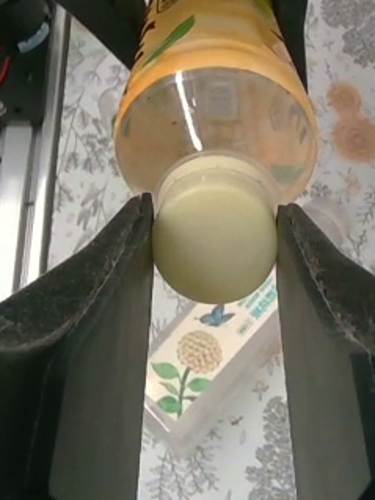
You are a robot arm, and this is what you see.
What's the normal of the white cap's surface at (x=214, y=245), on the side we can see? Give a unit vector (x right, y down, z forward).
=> x=-0.05, y=0.40, z=-0.91
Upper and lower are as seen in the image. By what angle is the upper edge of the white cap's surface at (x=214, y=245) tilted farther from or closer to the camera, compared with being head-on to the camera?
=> Closer to the camera by 23 degrees
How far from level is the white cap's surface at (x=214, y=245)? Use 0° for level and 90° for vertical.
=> 42 degrees
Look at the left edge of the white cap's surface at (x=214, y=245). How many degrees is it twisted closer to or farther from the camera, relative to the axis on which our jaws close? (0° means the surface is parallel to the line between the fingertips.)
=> 0 degrees
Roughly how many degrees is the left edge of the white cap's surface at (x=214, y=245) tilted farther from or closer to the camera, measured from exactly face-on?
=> Farther from the camera by 1 degree
